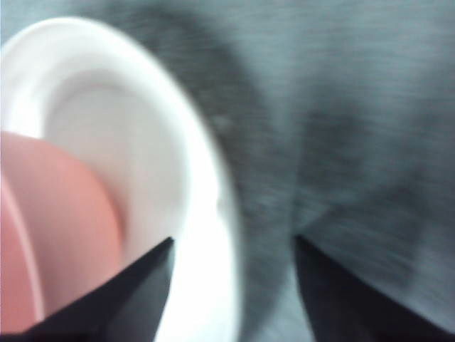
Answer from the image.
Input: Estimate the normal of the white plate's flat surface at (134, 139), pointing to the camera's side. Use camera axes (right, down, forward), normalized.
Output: x=-0.56, y=0.14, z=-0.82
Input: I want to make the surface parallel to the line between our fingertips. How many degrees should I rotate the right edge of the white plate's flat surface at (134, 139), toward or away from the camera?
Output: turn it 33 degrees away from the camera
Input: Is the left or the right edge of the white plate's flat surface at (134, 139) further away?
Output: the left edge
